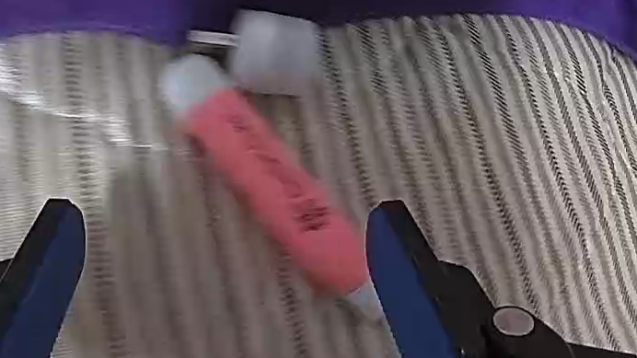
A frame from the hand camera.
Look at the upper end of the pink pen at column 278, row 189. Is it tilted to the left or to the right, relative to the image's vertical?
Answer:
left
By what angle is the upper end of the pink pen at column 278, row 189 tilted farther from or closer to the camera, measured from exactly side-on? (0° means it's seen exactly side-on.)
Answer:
1 deg closer
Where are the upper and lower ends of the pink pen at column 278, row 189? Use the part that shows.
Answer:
column 175, row 59 and column 382, row 316
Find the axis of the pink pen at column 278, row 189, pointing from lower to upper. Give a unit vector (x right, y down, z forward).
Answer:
x=-0.63, y=-0.78, z=-0.04
